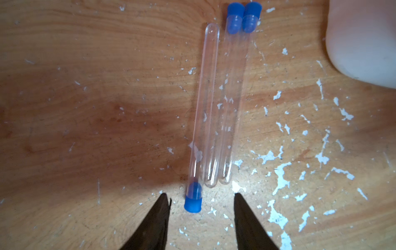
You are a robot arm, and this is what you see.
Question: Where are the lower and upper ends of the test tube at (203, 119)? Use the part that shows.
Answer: (193, 212) and (213, 23)

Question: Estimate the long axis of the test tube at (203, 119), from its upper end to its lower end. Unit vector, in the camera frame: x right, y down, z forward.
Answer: (-0.11, 0.99, 0.01)

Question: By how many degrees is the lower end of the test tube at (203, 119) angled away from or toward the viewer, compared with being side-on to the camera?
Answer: toward by 3 degrees

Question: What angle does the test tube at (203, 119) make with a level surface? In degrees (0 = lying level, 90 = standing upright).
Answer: 1 degree

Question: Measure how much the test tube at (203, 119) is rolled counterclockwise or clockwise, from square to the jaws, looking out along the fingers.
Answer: CW by 8 degrees

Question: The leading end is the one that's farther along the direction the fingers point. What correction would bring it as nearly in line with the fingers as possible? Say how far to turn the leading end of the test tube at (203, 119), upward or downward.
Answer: turn it down by 62 degrees

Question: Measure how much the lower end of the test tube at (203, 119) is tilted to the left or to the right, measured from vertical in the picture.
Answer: left by 6 degrees

